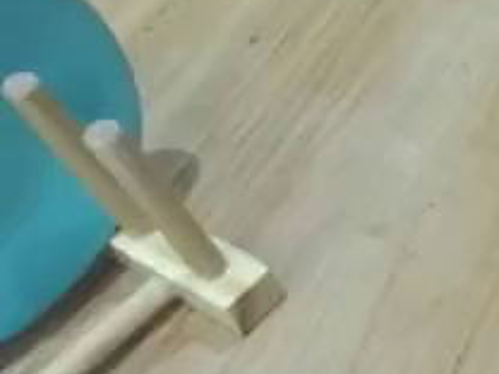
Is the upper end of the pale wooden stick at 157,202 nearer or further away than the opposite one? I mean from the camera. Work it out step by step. Ends: upper 92,123; lower 218,276
Axis, lower to upper (right, down, forward): x=-0.35, y=-0.60, z=-0.72
Result: nearer
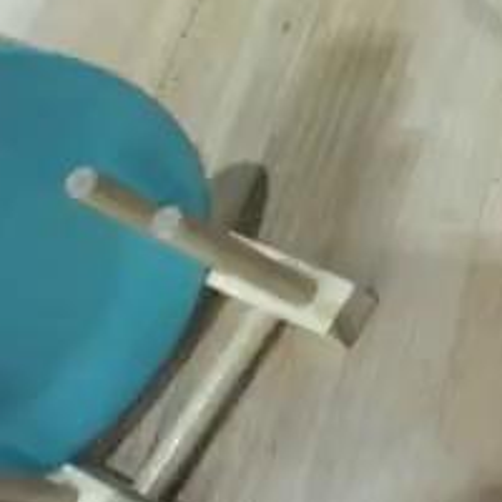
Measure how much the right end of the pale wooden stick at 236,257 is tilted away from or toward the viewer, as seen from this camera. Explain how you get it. Ends: right 313,296; left 153,216
Axis, left to right (right, down, forward): x=0.53, y=0.32, z=0.79
Result: away by 52 degrees
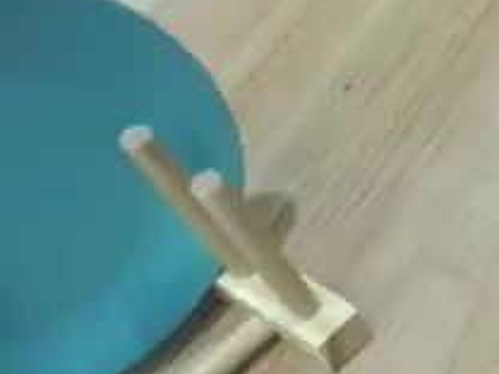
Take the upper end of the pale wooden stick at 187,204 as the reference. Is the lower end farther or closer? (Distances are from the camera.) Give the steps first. Ends: lower 244,274; upper 126,130
Axis, upper to lower (right, down, forward): x=0.42, y=0.67, z=0.61
Result: farther
